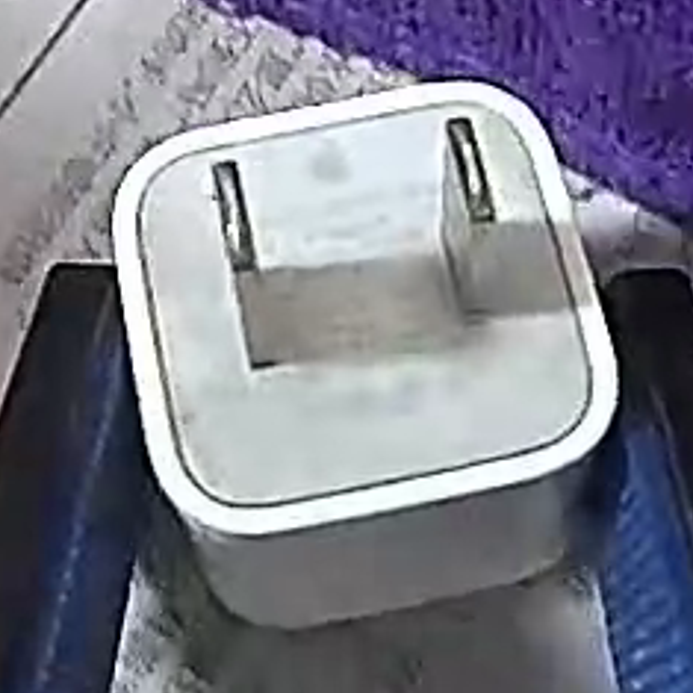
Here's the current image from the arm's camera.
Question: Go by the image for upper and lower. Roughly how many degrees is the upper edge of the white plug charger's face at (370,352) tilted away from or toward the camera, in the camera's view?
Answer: 18° away from the camera.

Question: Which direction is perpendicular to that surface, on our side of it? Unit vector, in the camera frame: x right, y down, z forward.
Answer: x=-0.08, y=-0.32, z=-0.94

